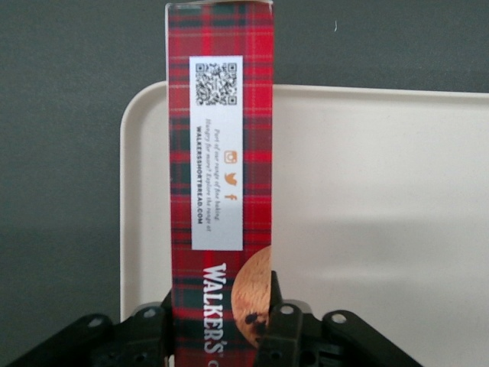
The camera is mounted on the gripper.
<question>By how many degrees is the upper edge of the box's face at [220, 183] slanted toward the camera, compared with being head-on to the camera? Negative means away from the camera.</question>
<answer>5</answer>
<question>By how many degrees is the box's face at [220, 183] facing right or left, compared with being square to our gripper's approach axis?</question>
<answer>2 degrees left</answer>
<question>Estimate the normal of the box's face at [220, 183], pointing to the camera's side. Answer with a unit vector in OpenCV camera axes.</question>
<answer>x=-0.04, y=0.09, z=-1.00</answer>
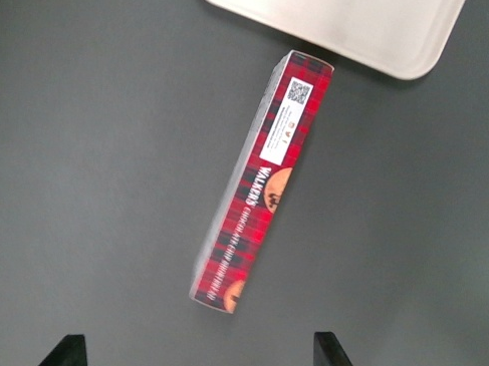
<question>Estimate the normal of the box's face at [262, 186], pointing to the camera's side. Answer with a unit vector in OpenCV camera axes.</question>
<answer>x=0.09, y=0.15, z=-0.99</answer>
